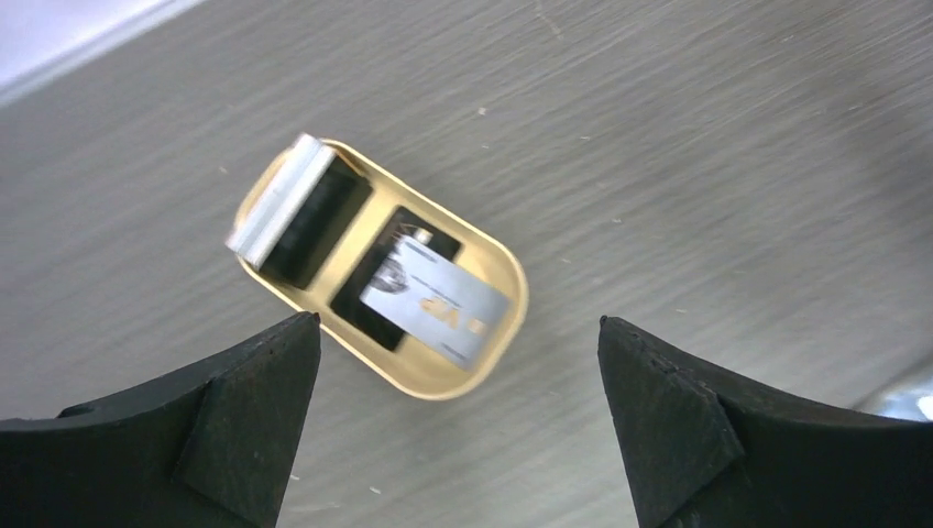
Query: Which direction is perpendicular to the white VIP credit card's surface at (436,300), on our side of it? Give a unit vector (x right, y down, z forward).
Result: [-0.09, -0.20, -0.98]
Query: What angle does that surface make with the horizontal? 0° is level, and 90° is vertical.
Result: 3 degrees
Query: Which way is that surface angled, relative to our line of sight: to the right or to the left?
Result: left
